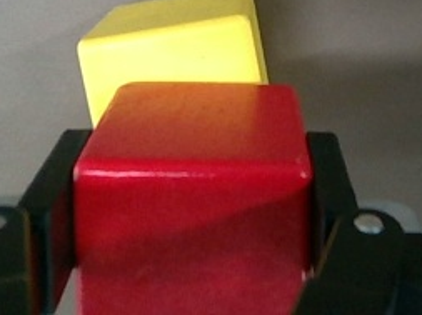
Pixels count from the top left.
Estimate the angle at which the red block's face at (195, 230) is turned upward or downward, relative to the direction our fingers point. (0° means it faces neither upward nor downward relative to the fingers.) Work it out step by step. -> Normal (right, down, forward): (-0.05, 0.43, -0.90)
Fingers: (0.04, -0.42, 0.90)
Result: 0 deg
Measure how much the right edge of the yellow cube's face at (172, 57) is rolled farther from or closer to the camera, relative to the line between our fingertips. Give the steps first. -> Normal (right, down, forward): (-0.06, 0.40, -0.91)
Line between the fingertips: (1.00, -0.01, -0.05)
Result: 1 deg closer to the camera
